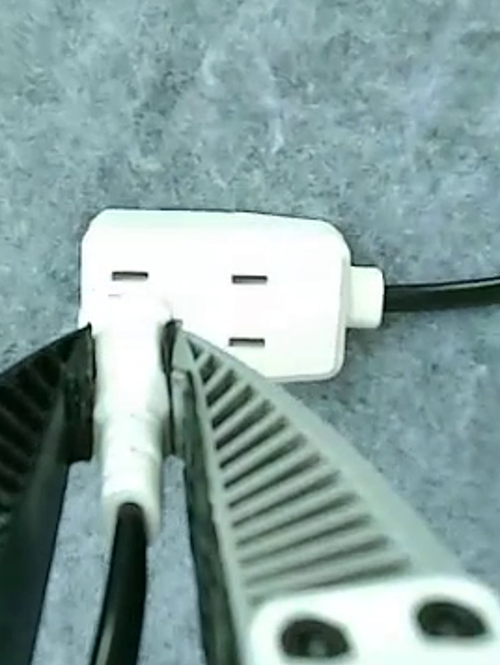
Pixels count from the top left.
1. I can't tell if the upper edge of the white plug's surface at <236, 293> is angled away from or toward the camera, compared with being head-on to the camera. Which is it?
Toward.
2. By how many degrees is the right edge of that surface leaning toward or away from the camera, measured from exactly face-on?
11 deg away.
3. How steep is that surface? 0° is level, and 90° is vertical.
16 deg.
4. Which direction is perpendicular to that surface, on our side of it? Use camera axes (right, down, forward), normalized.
x=0.20, y=0.24, z=-0.95
